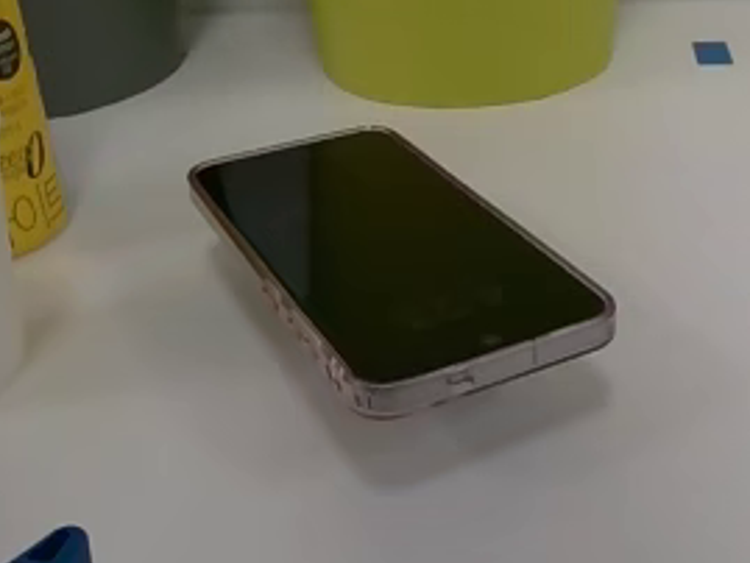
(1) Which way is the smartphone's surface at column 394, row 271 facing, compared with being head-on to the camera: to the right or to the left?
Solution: left
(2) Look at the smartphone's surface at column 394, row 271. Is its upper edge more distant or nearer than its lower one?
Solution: more distant
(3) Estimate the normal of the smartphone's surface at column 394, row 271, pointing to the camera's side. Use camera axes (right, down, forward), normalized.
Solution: (-0.09, -0.86, -0.50)
